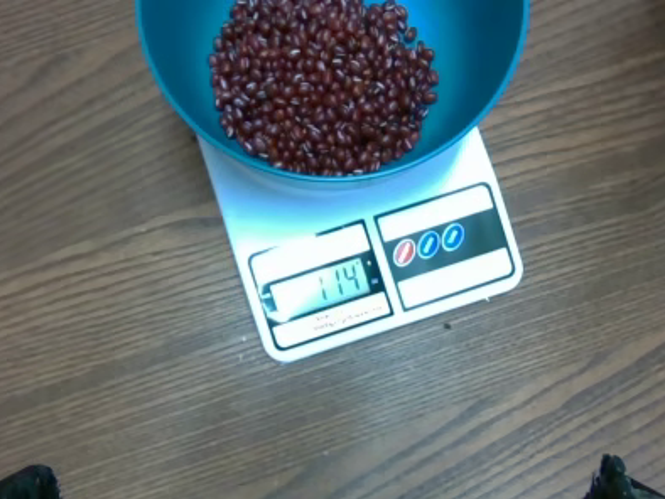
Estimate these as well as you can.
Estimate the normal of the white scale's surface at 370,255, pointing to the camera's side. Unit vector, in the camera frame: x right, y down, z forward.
(0.05, -0.10, -0.99)
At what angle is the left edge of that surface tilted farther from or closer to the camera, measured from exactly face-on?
7° closer to the camera
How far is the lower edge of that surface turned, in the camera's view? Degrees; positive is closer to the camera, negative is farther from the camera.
5
